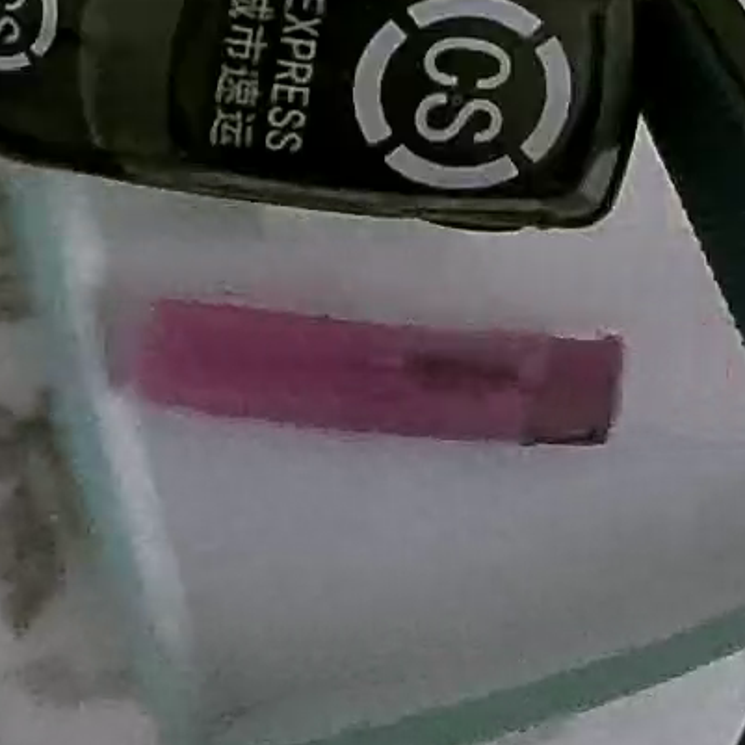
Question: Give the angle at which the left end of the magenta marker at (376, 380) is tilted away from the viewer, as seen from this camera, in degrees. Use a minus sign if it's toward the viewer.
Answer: -2

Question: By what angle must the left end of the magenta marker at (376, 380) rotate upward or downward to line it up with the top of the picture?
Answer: Turn it down by 6°.

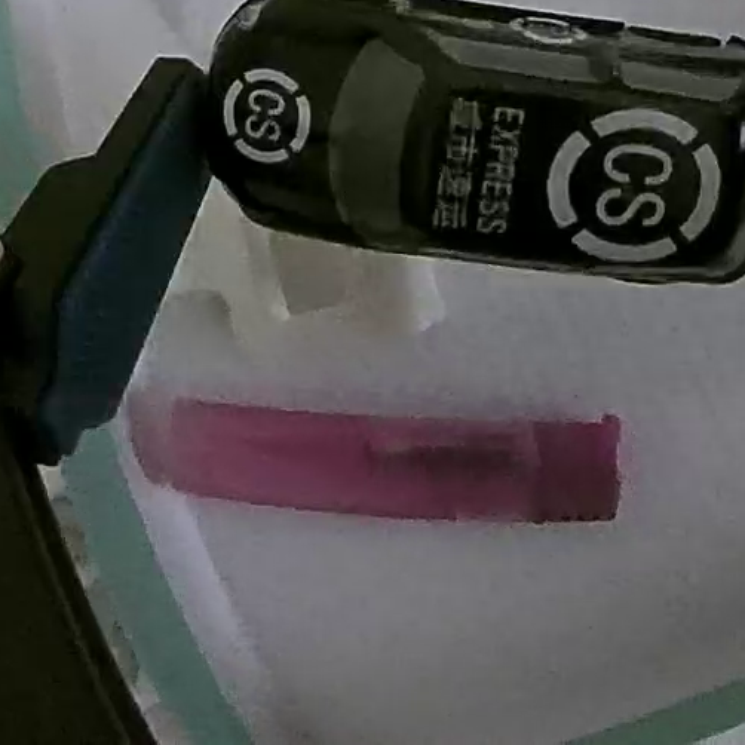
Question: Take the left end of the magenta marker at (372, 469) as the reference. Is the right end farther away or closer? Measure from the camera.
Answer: Closer.

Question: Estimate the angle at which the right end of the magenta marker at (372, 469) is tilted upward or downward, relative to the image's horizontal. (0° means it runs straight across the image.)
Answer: Down by 5°.

